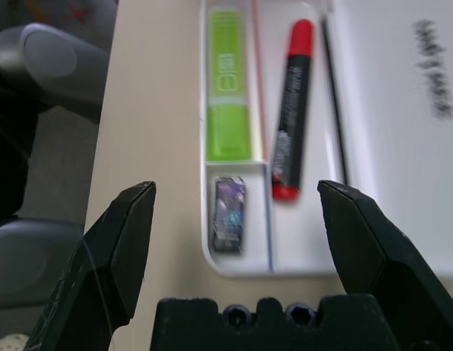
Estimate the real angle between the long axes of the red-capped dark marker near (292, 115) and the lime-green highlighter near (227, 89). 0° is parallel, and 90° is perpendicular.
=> 11 degrees
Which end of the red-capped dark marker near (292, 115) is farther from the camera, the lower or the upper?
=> upper
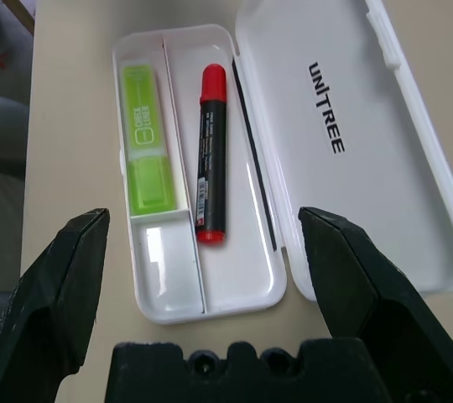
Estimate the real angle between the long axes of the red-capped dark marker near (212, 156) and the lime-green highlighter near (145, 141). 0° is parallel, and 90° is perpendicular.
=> 10 degrees
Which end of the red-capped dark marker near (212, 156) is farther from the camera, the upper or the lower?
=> upper
